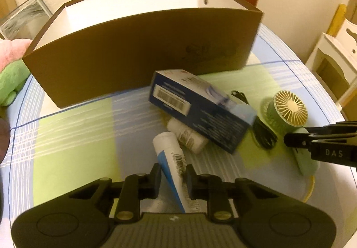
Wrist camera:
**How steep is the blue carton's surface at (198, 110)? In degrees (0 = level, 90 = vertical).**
56°

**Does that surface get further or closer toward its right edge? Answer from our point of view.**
closer

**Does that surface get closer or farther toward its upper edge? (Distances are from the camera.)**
closer

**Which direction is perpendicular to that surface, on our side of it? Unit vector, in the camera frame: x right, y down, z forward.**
x=-0.47, y=0.29, z=-0.83

